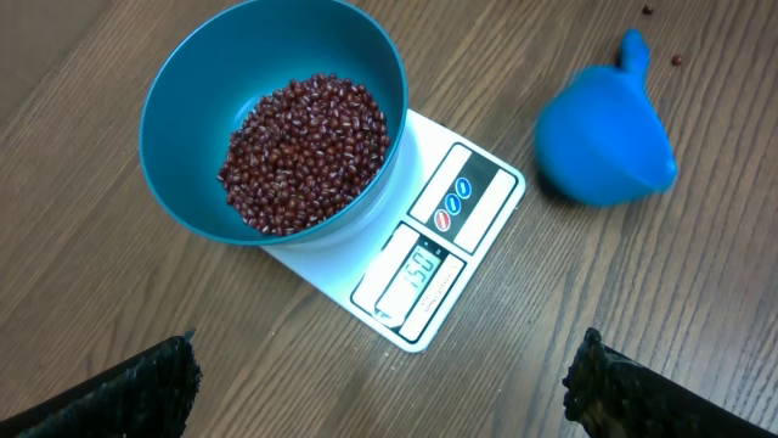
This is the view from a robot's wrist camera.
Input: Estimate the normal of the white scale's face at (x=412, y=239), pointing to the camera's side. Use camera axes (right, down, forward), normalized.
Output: (-0.09, -0.23, -0.97)
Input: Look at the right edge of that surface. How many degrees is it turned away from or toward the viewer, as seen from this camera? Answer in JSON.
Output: {"direction": "toward", "degrees": 2}
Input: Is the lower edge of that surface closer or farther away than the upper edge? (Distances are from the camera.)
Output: closer
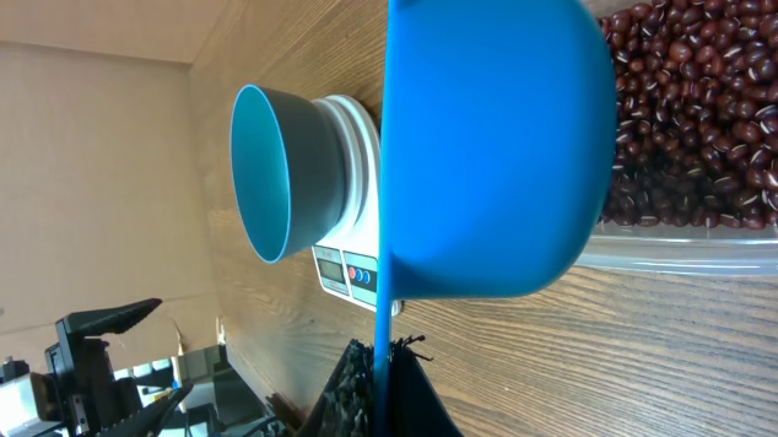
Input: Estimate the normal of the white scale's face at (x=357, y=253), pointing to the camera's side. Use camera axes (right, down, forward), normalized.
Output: (-0.80, 0.20, -0.57)
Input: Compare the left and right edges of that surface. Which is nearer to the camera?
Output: right
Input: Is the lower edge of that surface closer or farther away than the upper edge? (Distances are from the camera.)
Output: farther away
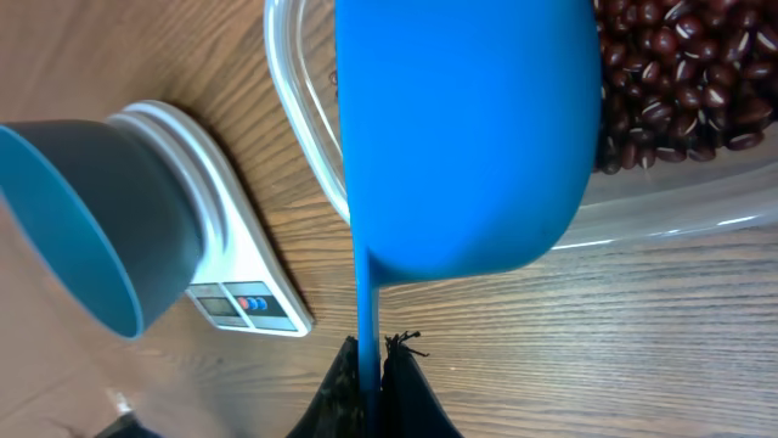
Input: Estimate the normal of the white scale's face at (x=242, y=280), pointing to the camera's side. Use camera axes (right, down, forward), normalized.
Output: (-0.47, 0.51, -0.72)
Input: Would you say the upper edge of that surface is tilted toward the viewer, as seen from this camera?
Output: yep
